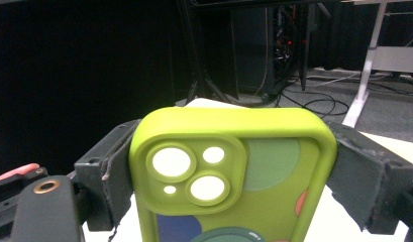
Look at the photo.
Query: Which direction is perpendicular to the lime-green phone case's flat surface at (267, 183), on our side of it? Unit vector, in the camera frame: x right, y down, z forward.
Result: (0.07, 0.40, -0.91)
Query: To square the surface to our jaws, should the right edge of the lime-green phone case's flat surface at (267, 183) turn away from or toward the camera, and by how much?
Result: turn it toward the camera by 4°
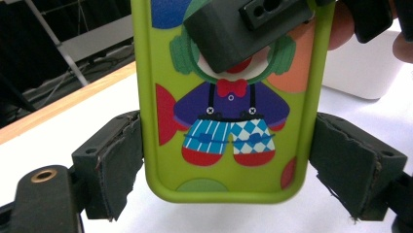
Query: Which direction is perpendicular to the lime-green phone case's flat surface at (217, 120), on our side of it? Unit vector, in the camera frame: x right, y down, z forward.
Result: (-0.02, 0.27, -0.96)
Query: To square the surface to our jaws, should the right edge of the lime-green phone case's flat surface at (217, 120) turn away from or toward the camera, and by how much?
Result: turn it away from the camera by 1°
